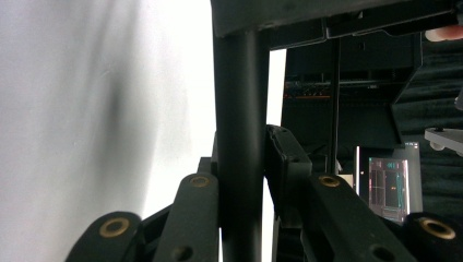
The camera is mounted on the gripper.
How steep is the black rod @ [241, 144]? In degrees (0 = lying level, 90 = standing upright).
4 degrees
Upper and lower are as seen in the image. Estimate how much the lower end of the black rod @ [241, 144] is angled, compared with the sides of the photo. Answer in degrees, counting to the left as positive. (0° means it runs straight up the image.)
0
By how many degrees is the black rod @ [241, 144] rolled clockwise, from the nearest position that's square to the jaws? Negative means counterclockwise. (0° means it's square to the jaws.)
-1
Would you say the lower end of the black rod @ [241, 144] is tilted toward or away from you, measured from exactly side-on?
Away
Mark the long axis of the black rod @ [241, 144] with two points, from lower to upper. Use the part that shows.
[242, 261] and [240, 32]
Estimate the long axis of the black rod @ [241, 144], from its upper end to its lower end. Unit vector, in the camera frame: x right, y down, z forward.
[0.02, 0.97, 0.25]
